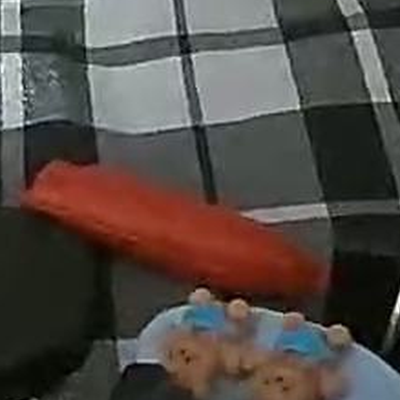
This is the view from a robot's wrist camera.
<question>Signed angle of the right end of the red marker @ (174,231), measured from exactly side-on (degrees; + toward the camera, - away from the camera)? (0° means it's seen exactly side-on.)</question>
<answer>18</answer>
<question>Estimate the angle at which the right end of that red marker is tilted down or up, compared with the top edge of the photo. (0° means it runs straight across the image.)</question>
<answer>21° down</answer>
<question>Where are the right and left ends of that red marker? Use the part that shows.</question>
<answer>(321,287) and (28,174)</answer>
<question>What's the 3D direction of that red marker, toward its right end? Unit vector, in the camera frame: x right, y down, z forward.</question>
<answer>(0.89, 0.33, -0.30)</answer>
